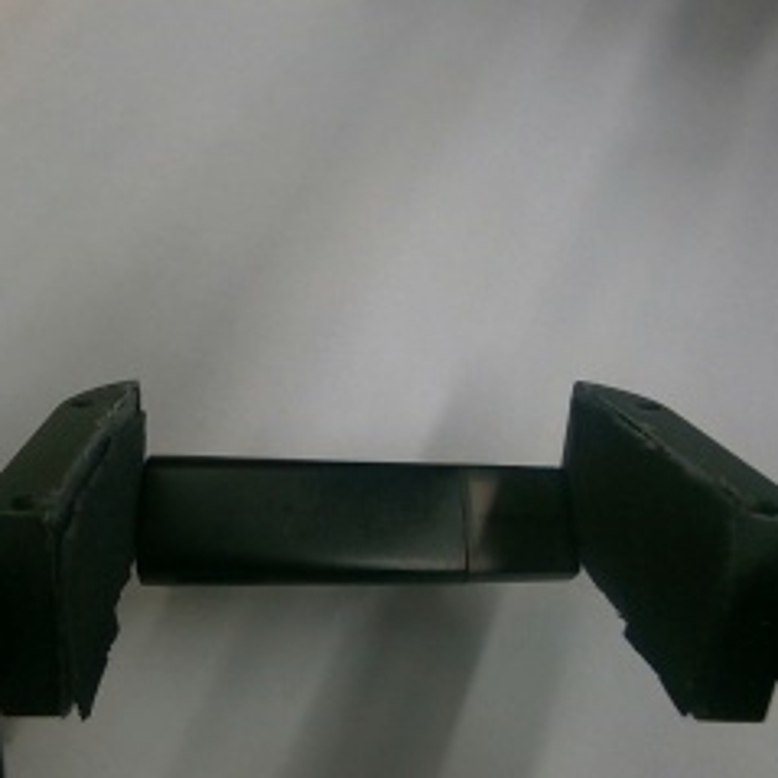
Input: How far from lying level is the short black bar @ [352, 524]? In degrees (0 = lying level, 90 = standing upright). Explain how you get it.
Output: Ends: right [576, 526]; left [138, 523]
Axis, left to right (right, down, forward): [0.99, 0.01, 0.17]
Up: [0.14, -0.45, -0.88]
Result: 1°.
